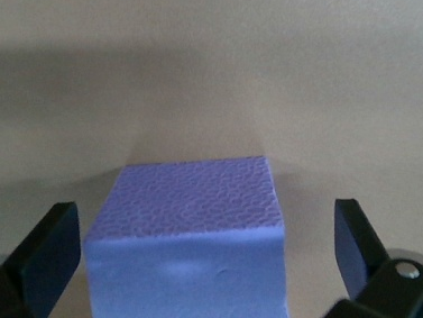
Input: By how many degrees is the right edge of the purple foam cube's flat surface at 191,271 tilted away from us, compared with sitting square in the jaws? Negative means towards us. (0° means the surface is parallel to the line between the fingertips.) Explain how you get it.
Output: Normal (right, down, forward): [-0.02, 0.32, -0.95]
Line between the fingertips: [1.00, -0.01, -0.05]
Result: 1
